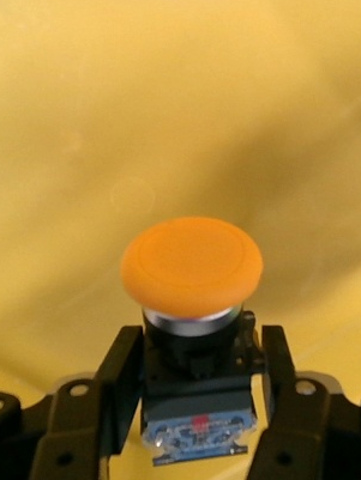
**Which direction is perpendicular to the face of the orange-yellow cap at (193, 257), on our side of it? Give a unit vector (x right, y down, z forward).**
(-0.06, -0.69, -0.73)

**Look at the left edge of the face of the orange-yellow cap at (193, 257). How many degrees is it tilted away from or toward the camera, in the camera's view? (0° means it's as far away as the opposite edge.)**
Away by 3°

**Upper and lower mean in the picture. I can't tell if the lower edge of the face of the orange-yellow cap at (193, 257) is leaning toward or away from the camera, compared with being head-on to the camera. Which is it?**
Toward

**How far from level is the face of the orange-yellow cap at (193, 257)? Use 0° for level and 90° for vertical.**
77°

